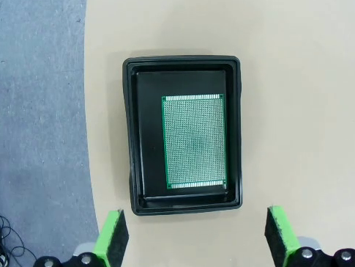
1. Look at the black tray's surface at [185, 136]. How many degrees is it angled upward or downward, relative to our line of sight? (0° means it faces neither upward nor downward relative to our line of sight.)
6° down
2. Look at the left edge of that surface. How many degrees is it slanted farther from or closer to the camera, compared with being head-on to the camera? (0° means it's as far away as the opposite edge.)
4° closer
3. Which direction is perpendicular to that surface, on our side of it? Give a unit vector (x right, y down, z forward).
x=0.05, y=0.10, z=-0.99
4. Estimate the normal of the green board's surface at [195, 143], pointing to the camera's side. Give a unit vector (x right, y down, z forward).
x=0.05, y=0.10, z=-0.99
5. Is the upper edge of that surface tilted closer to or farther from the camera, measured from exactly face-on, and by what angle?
8° closer
